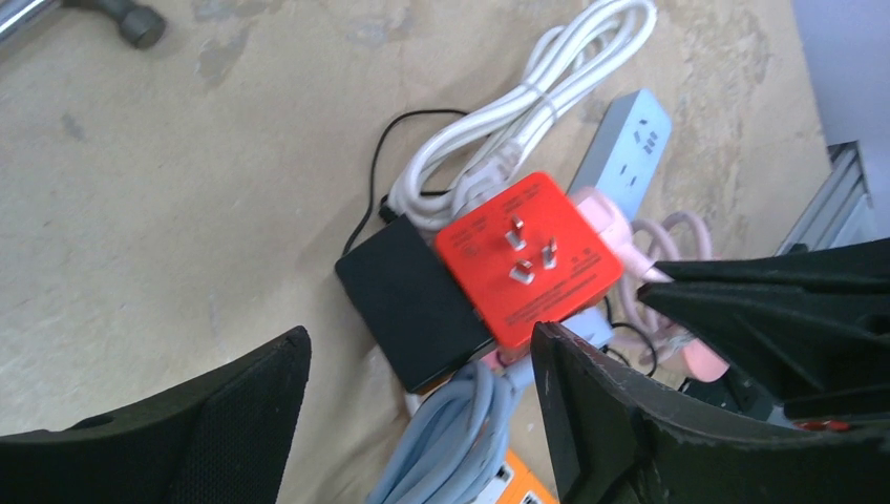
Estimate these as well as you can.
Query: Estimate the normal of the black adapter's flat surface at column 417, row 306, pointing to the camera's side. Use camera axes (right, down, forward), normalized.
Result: [-0.18, -0.23, -0.96]
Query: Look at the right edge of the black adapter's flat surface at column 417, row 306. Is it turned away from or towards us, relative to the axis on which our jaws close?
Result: towards
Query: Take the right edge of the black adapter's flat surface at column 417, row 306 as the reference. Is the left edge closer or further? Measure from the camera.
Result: further
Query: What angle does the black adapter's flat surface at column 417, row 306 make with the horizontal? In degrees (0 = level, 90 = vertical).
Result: 43 degrees
